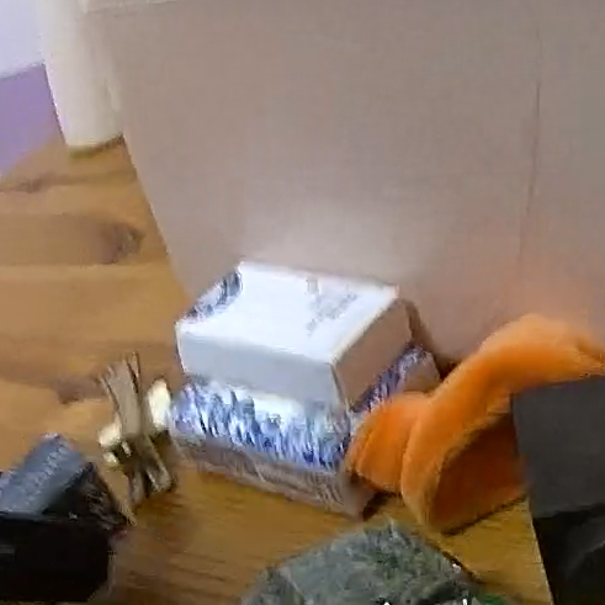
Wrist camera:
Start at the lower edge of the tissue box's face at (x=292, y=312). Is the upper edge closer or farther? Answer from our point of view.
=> Farther
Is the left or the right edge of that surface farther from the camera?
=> Left
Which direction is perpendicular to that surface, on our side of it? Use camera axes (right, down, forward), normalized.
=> [-0.30, -0.81, -0.50]
